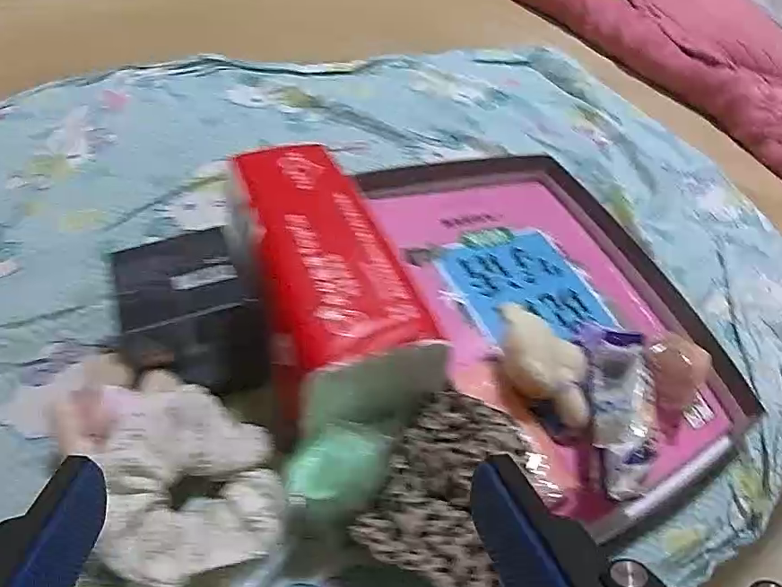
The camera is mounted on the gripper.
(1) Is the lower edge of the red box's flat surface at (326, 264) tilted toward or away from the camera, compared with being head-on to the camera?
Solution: toward
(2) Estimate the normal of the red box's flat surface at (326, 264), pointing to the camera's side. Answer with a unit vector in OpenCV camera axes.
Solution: x=0.13, y=-0.69, z=-0.71
